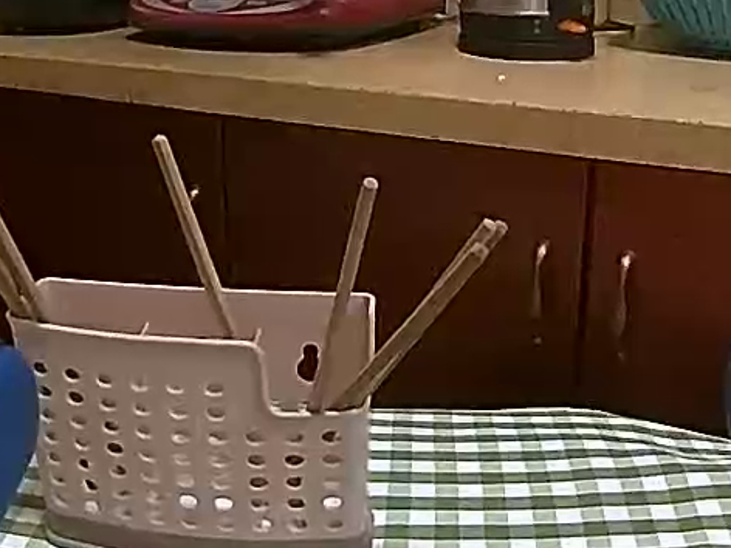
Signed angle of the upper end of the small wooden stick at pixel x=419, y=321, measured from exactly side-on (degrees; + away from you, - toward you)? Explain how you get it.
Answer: Ends: upper x=501, y=222; lower x=335, y=419
Axis, lower to upper (right, down, forward): (0.45, -0.62, -0.64)
Result: -41
